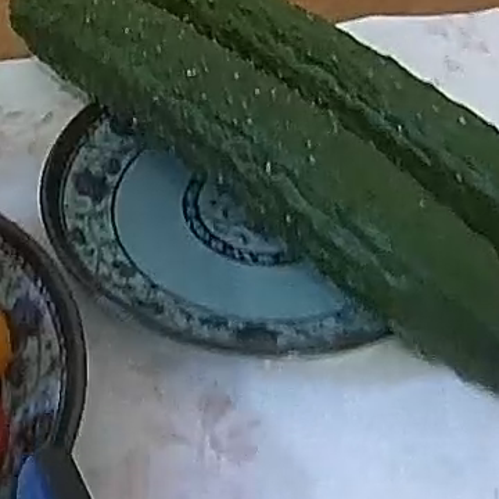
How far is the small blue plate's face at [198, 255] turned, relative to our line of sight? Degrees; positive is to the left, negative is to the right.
0
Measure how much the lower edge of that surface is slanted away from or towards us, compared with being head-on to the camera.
46° towards
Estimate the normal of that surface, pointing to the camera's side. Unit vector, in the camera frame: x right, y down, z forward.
x=0.05, y=-0.73, z=-0.68
